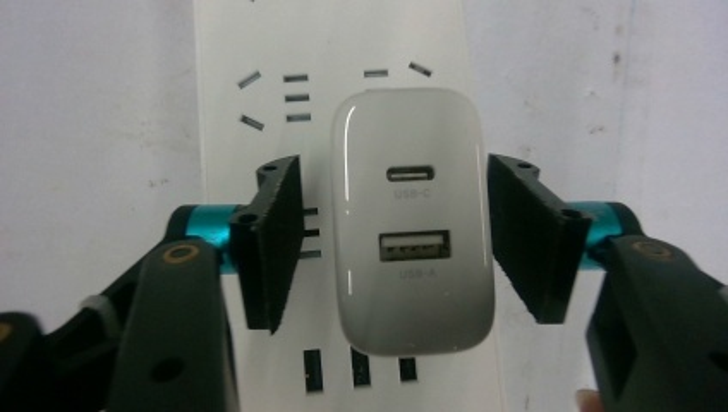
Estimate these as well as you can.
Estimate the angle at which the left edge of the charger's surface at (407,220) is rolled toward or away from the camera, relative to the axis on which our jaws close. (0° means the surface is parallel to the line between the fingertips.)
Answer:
away from the camera by 1 deg
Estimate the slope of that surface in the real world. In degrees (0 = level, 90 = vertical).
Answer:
4 deg
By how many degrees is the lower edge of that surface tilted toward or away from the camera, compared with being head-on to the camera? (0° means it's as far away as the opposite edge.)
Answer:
toward the camera by 1 deg
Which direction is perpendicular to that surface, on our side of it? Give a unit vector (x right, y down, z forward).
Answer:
x=-0.01, y=-0.06, z=-1.00
